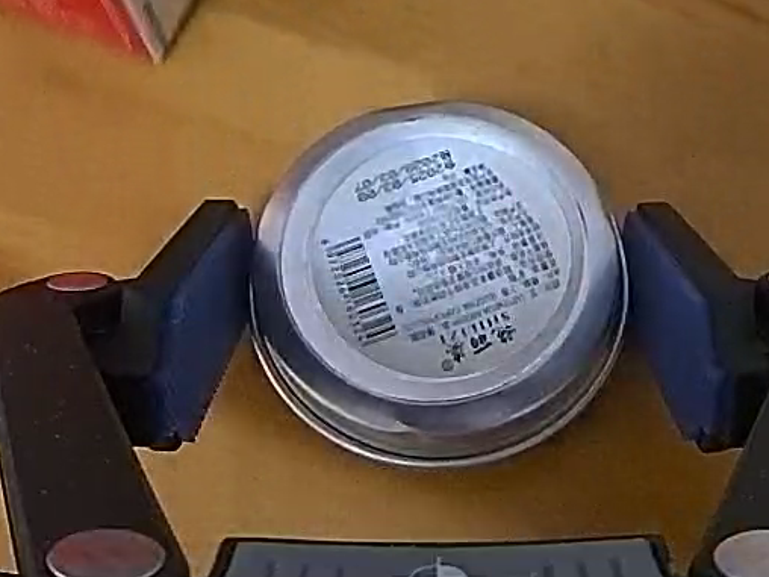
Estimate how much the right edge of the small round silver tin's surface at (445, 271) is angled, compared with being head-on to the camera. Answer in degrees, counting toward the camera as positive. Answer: 0
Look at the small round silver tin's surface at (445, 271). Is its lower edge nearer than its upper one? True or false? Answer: True
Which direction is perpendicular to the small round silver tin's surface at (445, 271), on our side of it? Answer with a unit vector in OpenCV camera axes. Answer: x=-0.05, y=-0.29, z=-0.95
